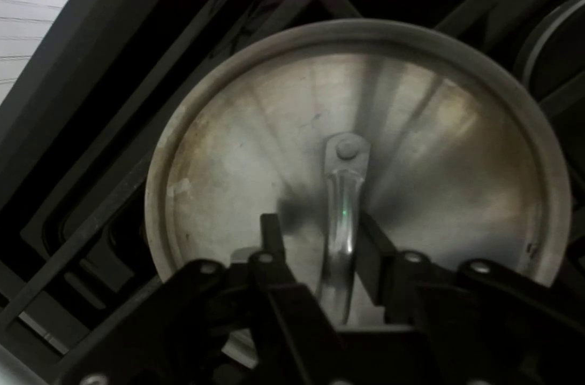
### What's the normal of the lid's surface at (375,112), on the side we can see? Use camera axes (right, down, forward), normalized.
[-0.04, 0.28, -0.96]

